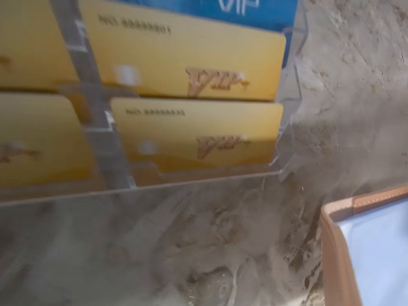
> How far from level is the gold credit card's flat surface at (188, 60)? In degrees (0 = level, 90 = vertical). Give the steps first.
Normal (right, down, forward): x=0.23, y=0.66, z=-0.71
Up: x=0.14, y=-0.30, z=-0.95
Result: 59°
